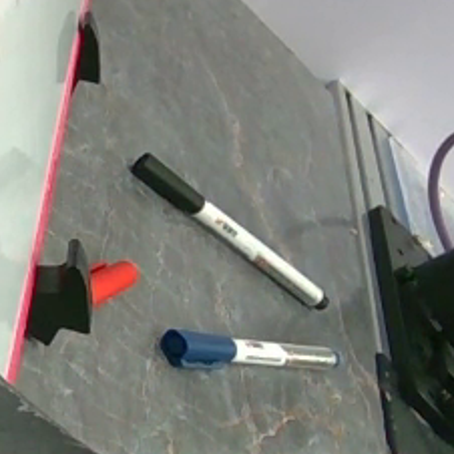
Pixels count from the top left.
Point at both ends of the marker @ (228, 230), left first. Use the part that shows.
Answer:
(137, 160) and (326, 306)
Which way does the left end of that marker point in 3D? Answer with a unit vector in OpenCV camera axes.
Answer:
(-0.62, -0.52, -0.59)
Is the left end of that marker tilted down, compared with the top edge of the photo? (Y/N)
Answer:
N
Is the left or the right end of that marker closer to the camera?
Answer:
left
